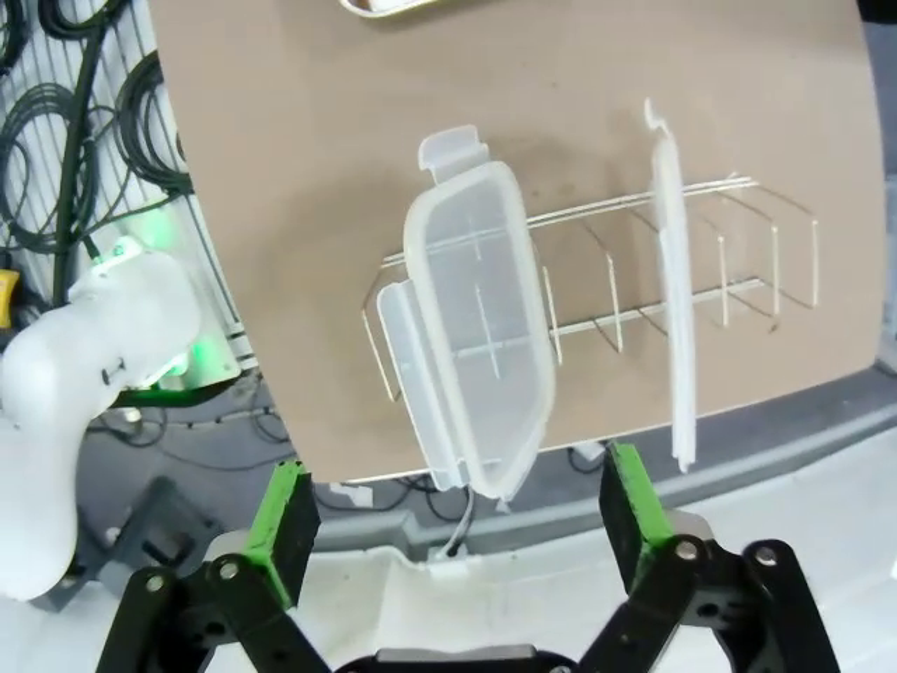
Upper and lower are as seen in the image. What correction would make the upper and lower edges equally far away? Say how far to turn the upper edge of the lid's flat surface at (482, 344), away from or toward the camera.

turn it 6 deg toward the camera

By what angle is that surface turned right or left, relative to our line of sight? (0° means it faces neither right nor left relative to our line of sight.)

67 deg right

